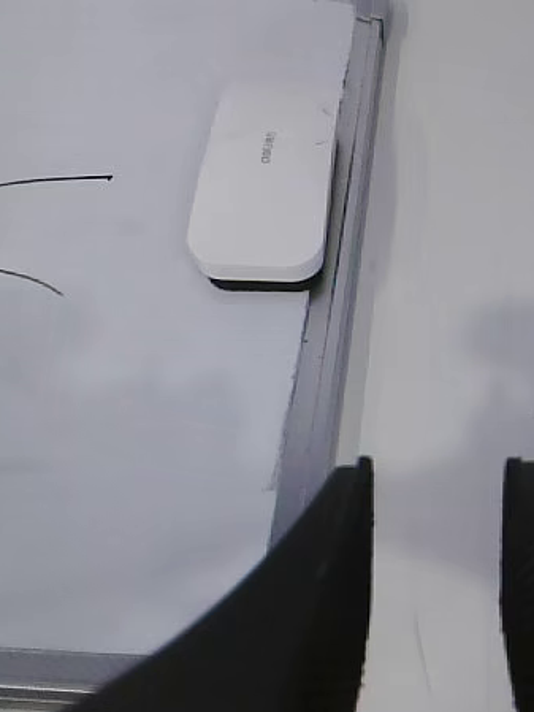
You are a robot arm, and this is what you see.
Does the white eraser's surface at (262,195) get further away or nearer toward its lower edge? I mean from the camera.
nearer

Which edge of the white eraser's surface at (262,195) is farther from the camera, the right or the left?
the left edge

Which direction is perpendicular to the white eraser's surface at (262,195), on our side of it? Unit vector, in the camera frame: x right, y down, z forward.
(-0.14, -0.53, -0.84)

